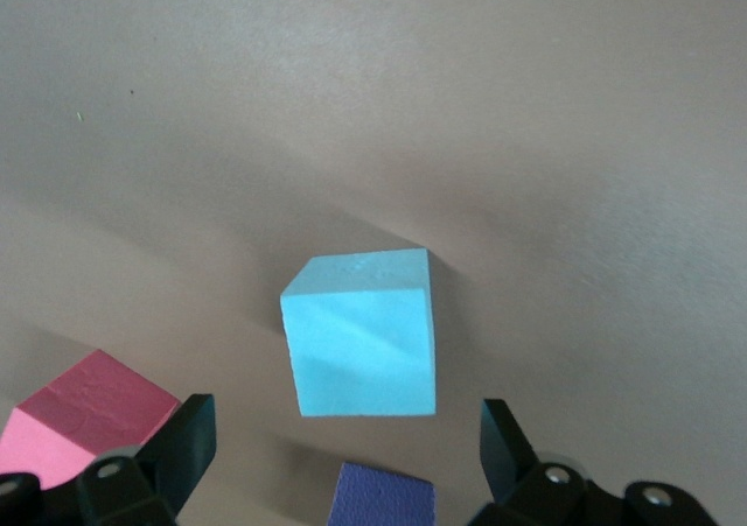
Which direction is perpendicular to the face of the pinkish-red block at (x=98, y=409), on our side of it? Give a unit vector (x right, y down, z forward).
[0.56, -0.76, -0.32]

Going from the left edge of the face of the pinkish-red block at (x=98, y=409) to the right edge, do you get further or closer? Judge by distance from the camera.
further

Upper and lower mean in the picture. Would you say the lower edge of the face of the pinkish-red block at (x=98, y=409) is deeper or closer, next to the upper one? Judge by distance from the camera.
closer

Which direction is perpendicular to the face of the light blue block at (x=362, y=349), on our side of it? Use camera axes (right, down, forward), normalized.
[-0.11, 0.28, -0.95]

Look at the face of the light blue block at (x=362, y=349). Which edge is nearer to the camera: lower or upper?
upper

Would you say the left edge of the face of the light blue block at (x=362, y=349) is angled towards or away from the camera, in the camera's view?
away

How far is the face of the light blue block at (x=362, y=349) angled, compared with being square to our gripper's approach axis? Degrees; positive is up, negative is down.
-10

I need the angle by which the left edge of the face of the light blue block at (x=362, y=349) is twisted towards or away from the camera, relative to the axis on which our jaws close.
6° away

